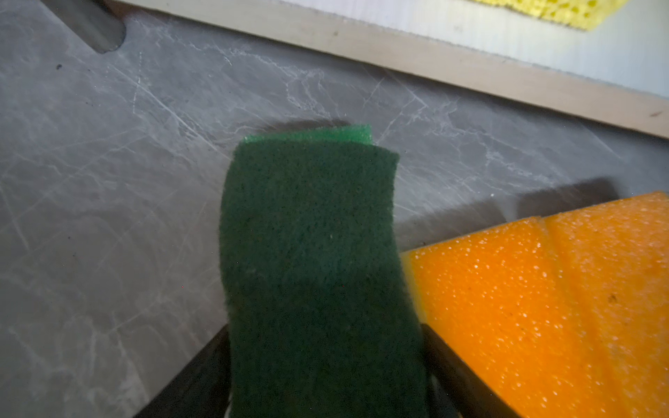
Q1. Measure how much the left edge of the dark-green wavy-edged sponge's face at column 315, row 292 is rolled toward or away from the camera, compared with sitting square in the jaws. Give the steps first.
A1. Normal (right, down, forward): (0.10, -0.25, -0.96)
Line between the fingertips: (1.00, 0.00, 0.05)
Result: 3 degrees toward

